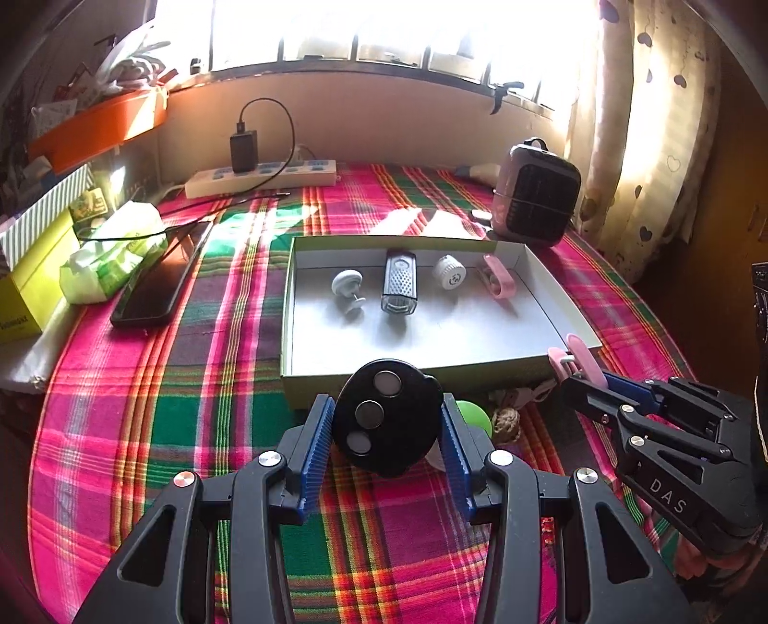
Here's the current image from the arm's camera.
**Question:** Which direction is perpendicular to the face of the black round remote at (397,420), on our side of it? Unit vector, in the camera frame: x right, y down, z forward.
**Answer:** x=-0.08, y=-0.21, z=-0.97

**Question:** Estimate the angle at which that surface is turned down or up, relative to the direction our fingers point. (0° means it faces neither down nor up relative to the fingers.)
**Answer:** Up by 25 degrees

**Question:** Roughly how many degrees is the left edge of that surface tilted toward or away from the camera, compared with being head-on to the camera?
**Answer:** Away by 2 degrees

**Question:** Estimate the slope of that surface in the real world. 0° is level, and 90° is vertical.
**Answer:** 36 degrees

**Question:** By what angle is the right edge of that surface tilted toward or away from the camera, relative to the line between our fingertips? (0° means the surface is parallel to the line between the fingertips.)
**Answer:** Toward by 6 degrees

